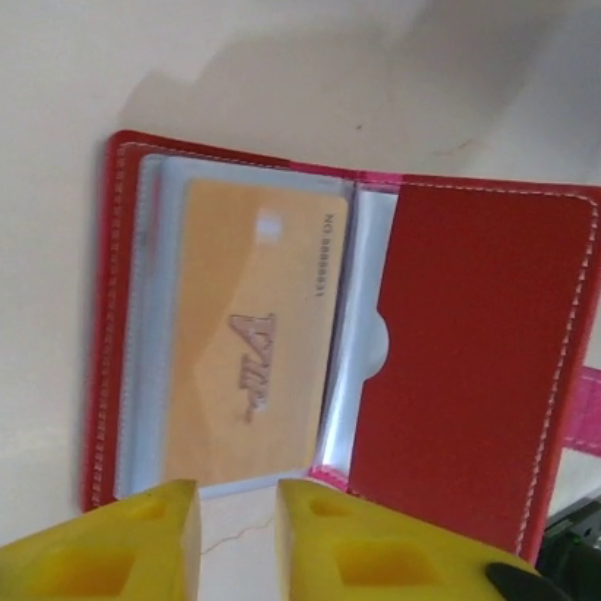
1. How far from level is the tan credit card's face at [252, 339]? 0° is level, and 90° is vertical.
3°
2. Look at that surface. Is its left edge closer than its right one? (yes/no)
yes
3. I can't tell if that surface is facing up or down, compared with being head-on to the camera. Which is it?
down
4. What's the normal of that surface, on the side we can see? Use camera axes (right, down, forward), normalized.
(0.69, 0.21, -0.70)
